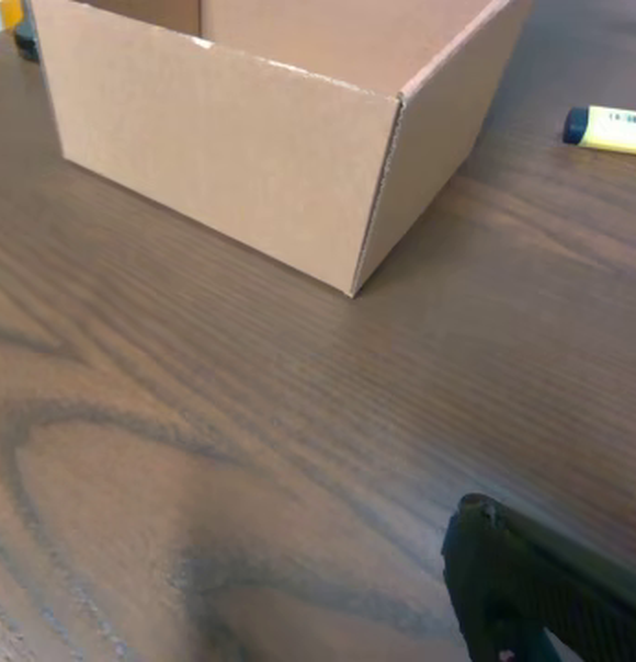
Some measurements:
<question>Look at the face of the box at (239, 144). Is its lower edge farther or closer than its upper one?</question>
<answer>Farther.</answer>
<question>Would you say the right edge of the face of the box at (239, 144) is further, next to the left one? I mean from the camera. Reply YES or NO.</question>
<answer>NO</answer>
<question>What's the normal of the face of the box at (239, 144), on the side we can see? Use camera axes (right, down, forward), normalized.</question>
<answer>x=-0.50, y=0.66, z=-0.56</answer>
